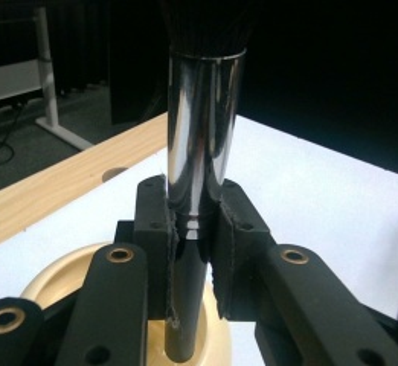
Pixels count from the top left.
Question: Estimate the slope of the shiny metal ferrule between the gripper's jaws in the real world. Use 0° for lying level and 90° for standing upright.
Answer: 89°

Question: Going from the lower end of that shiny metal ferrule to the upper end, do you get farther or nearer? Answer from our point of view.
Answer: Nearer

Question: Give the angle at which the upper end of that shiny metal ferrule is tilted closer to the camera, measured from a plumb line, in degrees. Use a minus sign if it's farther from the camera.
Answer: 0

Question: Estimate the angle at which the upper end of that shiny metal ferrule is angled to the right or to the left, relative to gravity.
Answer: Left by 1°

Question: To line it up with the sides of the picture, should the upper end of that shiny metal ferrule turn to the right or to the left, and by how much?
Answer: Turn it left by 8°

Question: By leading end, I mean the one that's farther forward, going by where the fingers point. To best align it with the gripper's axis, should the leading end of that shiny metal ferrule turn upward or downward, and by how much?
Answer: Turn it up by 72°

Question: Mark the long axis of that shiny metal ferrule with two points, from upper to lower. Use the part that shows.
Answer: (214, 50) and (188, 238)

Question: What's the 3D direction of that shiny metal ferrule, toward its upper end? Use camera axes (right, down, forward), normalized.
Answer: x=0.11, y=-0.81, z=-0.57

